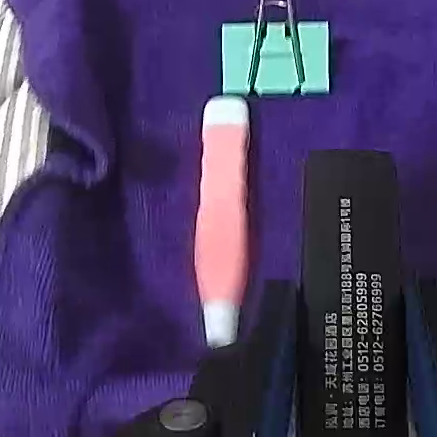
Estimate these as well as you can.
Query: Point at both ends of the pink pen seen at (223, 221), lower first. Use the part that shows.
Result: (223, 346) and (226, 96)
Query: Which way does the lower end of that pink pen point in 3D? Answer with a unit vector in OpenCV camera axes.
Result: x=-0.02, y=0.90, z=-0.44
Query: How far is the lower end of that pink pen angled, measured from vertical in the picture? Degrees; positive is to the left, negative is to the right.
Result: 1
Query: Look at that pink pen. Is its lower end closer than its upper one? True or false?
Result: true
